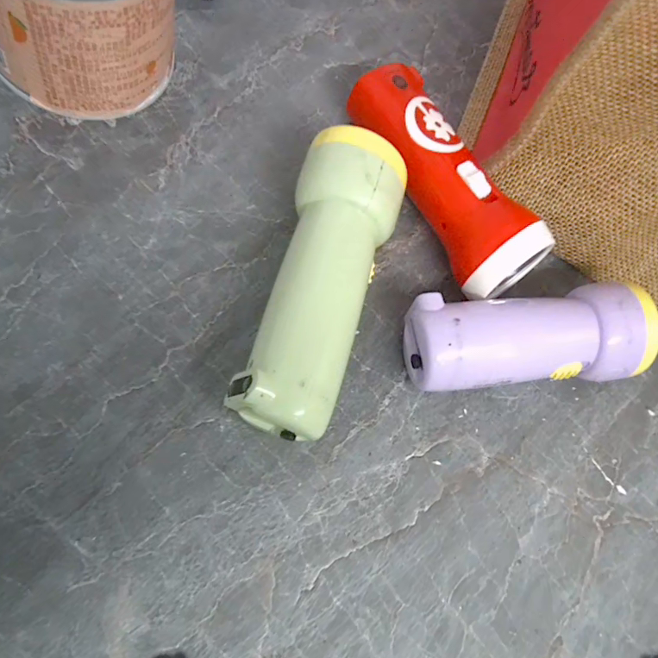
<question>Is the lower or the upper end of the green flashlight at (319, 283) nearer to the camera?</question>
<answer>lower</answer>
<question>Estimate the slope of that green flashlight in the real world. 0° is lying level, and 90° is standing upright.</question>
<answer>4°</answer>
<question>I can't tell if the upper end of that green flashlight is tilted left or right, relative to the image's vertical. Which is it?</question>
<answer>right</answer>
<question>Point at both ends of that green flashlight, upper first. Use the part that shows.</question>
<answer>(367, 130) and (272, 433)</answer>
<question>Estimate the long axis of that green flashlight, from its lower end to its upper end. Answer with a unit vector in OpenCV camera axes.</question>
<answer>[0.28, -0.90, 0.34]</answer>
